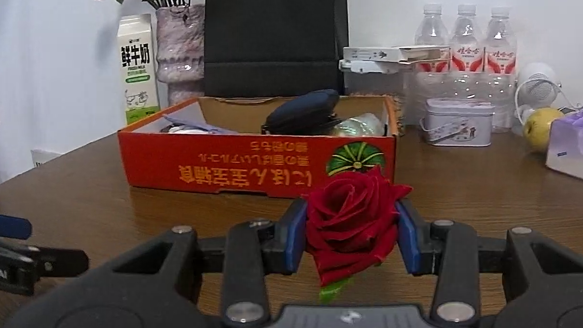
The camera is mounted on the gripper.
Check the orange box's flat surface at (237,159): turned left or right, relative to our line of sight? Left
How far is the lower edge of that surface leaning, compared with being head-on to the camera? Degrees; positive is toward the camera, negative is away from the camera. -24
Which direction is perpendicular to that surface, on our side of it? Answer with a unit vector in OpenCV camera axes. [-0.21, 0.40, -0.89]
